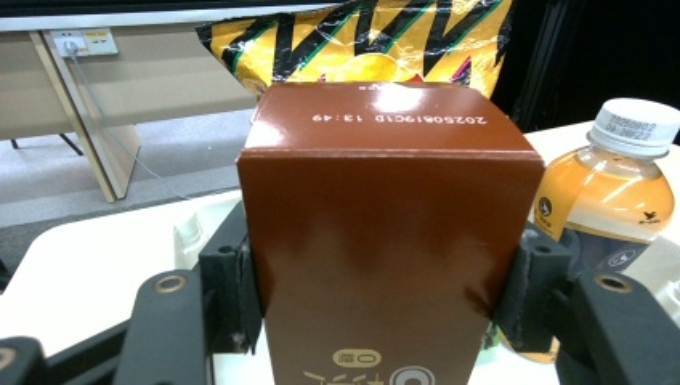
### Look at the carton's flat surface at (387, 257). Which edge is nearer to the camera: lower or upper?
upper

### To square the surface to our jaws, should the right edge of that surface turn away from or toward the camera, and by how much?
0 degrees

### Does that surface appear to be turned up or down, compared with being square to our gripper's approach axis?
down

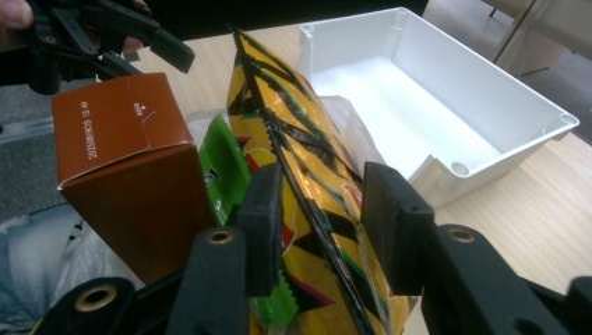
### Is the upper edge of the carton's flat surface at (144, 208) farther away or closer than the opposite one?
closer

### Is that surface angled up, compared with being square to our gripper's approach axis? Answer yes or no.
no

